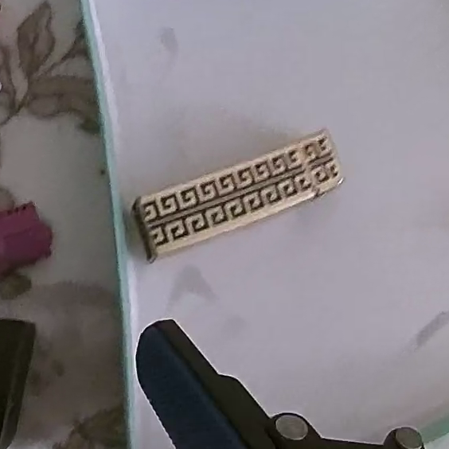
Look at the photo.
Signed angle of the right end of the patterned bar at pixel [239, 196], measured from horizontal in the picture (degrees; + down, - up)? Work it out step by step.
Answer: Ends: right [337, 154]; left [138, 233]
Result: -22
